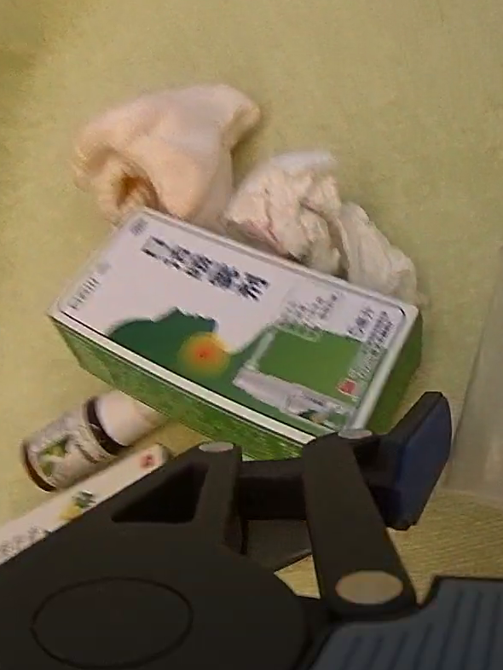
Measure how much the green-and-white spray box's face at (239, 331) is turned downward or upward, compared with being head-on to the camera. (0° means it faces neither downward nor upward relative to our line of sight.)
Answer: 27 degrees up.
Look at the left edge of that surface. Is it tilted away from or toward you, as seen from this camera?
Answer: Away.
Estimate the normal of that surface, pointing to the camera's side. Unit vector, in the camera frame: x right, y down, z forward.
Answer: (-0.31, -0.43, -0.85)
